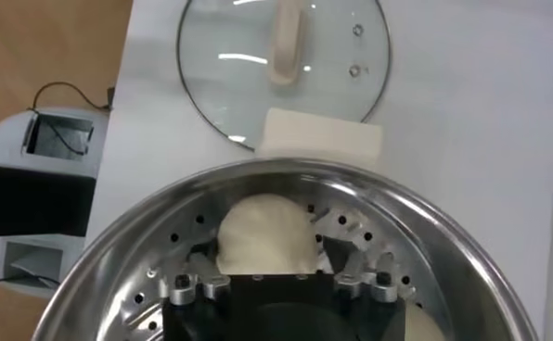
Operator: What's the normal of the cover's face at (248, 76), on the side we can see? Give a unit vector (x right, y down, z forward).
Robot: (0.03, -0.09, -1.00)
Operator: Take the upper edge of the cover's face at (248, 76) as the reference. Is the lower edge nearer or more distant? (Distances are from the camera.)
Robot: nearer
